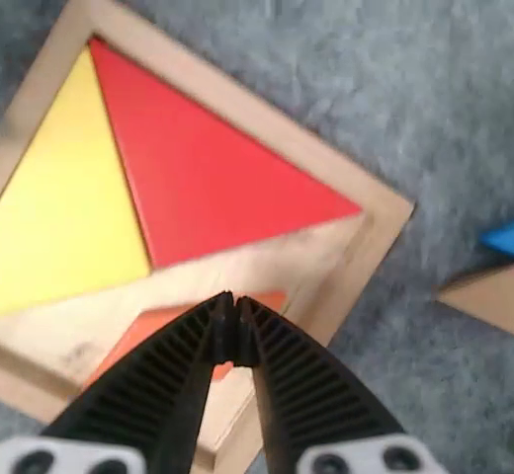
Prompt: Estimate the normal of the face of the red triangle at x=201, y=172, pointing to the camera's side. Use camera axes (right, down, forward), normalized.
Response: [0.09, 0.13, -0.99]

